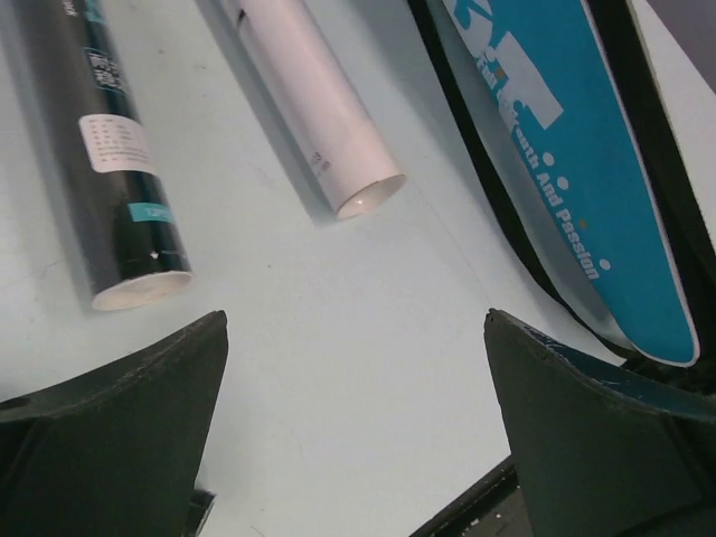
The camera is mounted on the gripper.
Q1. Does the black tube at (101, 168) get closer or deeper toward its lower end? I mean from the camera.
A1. closer

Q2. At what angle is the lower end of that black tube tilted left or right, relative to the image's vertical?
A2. right by 18 deg

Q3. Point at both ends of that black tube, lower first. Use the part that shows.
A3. (144, 303) and (47, 0)

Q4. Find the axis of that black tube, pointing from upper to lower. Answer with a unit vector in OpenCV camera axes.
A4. (0.38, 0.91, -0.17)

